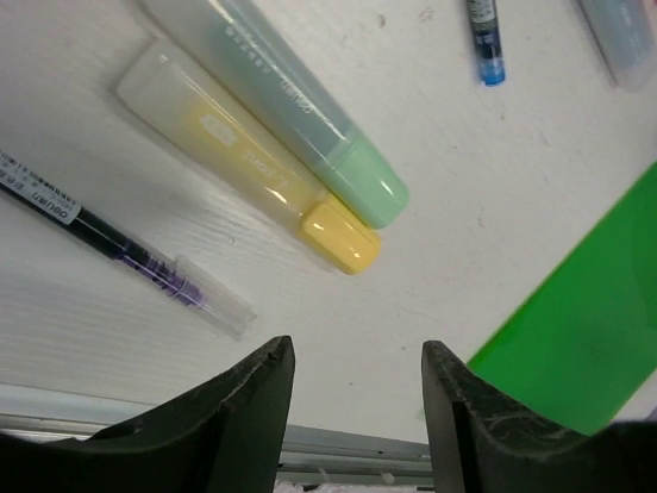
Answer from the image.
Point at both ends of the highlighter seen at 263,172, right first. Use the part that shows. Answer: 370,263 and 135,62
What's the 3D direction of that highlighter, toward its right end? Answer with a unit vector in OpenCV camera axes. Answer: (0.66, 0.54, 0.53)
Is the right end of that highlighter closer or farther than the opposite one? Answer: farther
